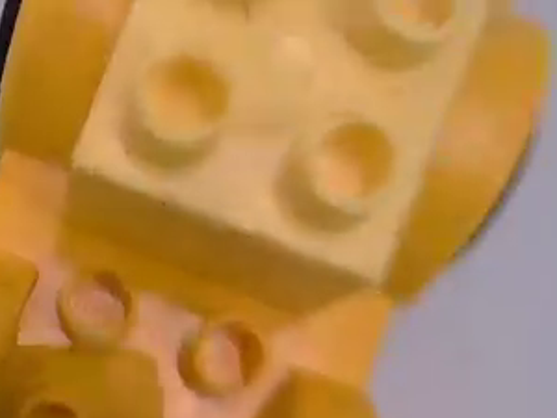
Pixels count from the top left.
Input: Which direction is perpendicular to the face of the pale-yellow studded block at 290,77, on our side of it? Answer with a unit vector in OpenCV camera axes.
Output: x=0.27, y=-0.23, z=-0.93
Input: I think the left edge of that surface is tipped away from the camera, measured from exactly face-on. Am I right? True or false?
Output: false
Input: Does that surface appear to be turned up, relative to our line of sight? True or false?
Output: true
